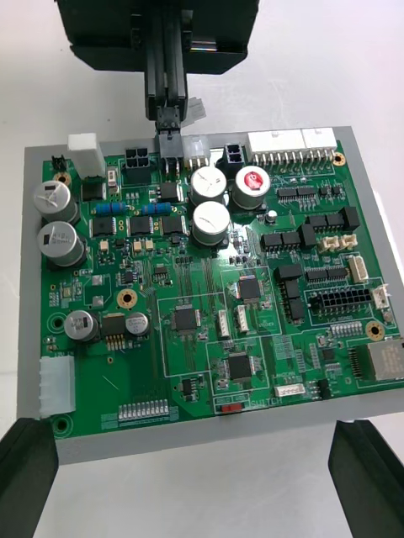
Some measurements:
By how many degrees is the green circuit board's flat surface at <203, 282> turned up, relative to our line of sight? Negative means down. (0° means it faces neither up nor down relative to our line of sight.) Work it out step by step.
Normal (right, down, forward): [0.08, -0.29, -0.95]
Result: 15
